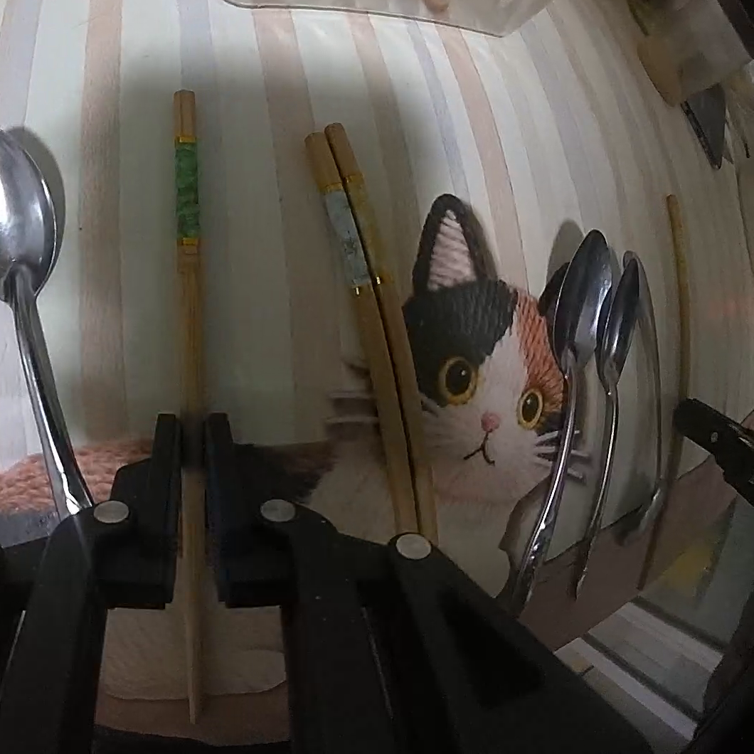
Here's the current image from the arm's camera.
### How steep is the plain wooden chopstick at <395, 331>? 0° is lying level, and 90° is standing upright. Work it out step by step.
Ends: upper <330, 124>; lower <428, 545>
Axis, lower to upper (right, down, forward): [-0.22, -0.96, -0.18]
Up: [0.39, 0.07, -0.92]
Result: 0°

